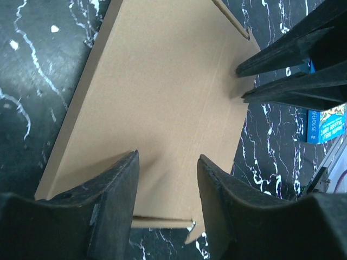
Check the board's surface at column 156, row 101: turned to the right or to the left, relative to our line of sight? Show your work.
Normal (right, down, forward): [0.63, 0.09, -0.77]
Result: Right

